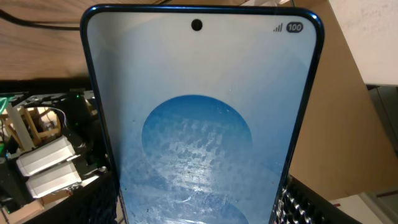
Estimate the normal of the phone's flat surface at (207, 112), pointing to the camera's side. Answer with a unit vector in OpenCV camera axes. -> (-0.07, 0.42, -0.91)
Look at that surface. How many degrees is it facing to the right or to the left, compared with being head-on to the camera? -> To the left by 2°
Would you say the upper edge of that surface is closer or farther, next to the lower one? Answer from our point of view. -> Closer
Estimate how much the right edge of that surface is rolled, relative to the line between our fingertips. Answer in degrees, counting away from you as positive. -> -3
